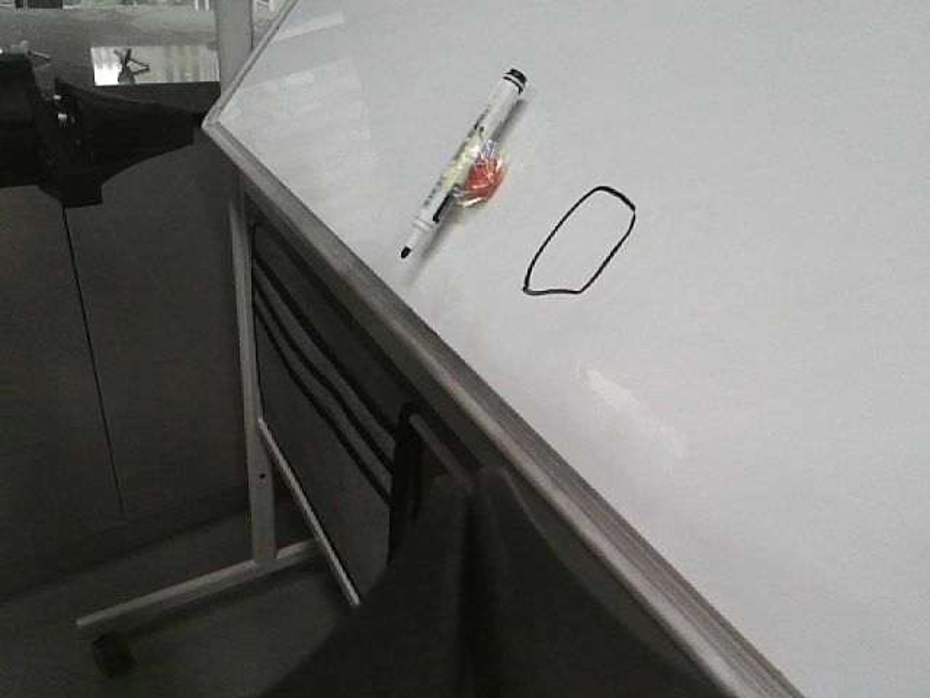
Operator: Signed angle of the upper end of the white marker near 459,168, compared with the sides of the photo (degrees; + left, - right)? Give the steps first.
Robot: Ends: upper 520,72; lower 402,258
Result: -32
